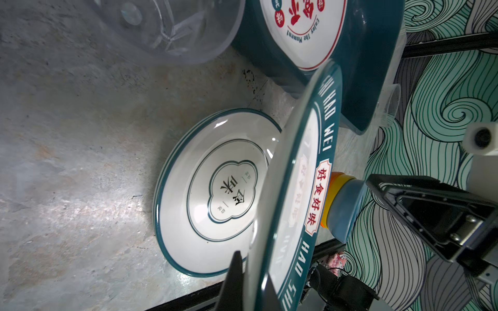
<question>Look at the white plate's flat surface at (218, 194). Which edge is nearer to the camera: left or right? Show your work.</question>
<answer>Normal (right, down, forward): (0.67, 0.22, -0.71)
Result: the left edge</answer>
